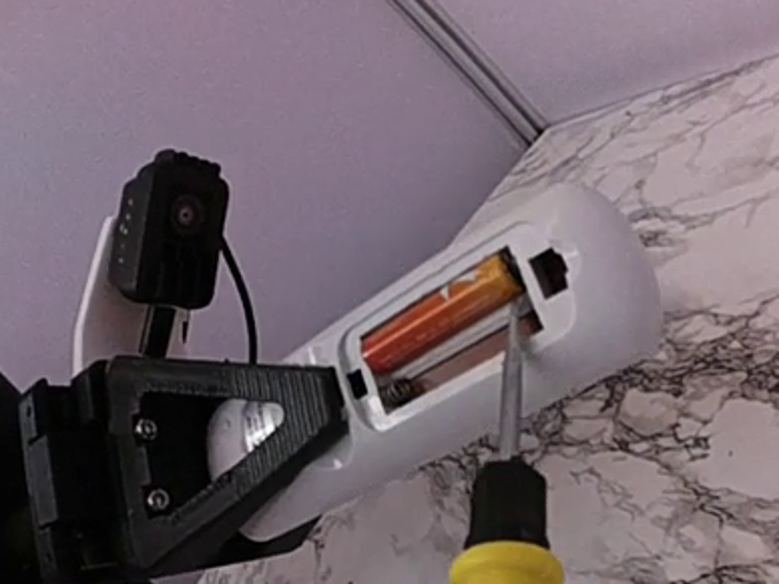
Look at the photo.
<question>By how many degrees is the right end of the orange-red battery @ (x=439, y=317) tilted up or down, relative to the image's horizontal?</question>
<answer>up by 32°</answer>
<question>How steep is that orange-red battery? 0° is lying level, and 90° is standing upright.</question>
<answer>5°</answer>
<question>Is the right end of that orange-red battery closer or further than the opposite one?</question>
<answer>closer</answer>
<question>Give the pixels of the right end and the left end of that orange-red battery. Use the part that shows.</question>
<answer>(x=512, y=272) and (x=366, y=362)</answer>
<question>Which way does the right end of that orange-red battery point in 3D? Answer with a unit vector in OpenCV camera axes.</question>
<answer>(0.75, -0.50, -0.43)</answer>
